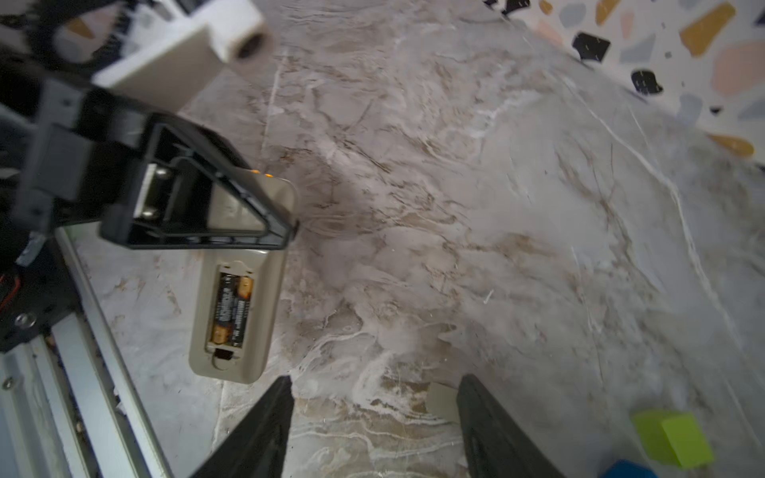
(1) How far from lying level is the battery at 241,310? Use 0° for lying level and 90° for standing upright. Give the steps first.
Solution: Ends: upper 246,277; lower 235,346
Axis, lower to upper (right, down, forward): [0.23, -0.96, -0.15]
Up: [0.03, -0.41, -0.91]
Result: 33°.
